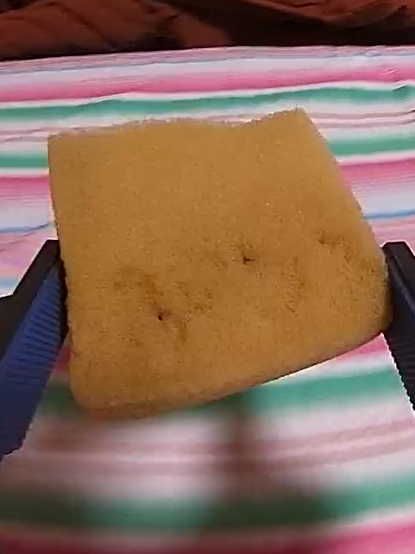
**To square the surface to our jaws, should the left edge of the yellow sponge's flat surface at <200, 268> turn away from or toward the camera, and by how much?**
turn it away from the camera by 2 degrees

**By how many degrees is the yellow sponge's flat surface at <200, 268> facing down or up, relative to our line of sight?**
up by 20 degrees

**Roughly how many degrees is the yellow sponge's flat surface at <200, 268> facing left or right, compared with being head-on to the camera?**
right by 1 degree

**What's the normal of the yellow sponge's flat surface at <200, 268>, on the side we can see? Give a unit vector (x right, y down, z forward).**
[0.02, -0.33, -0.94]

